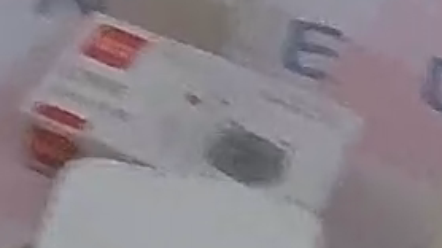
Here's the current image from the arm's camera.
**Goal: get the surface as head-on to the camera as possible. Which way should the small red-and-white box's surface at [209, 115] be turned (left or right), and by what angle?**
Turn it left by 6 degrees.

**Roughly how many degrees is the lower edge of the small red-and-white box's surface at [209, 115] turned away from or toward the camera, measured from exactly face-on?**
Toward the camera by 42 degrees.

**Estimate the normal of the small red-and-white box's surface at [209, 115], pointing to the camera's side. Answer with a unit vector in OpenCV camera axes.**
x=0.08, y=-0.67, z=-0.74

